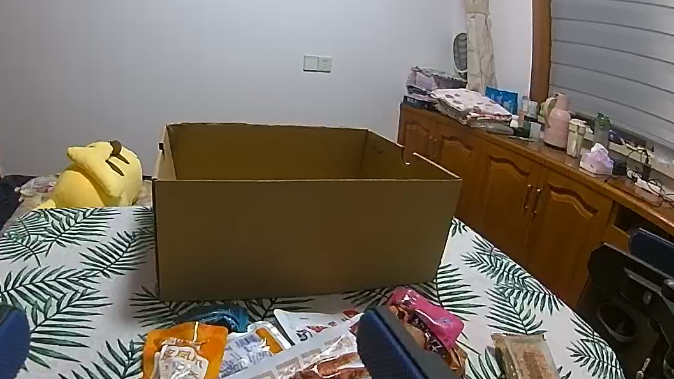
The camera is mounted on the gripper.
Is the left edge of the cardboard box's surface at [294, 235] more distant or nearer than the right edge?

nearer

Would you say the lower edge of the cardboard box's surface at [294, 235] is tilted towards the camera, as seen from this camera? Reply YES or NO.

NO

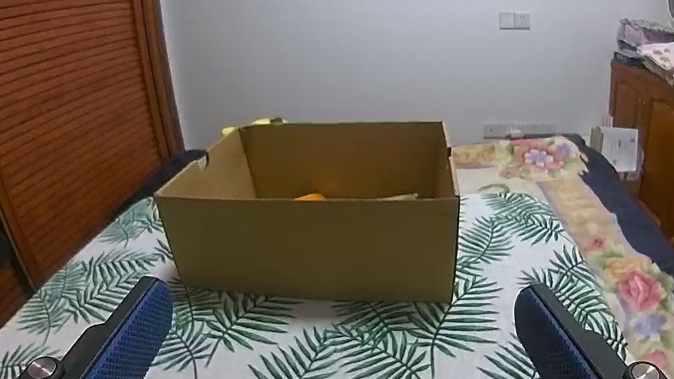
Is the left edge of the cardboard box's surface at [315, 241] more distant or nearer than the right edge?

more distant

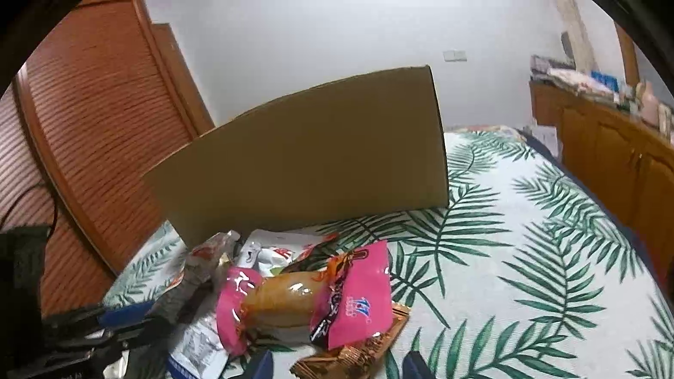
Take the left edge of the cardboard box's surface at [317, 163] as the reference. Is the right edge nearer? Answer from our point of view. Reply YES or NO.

YES

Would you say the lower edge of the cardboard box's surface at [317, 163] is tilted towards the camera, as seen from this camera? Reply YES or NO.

NO

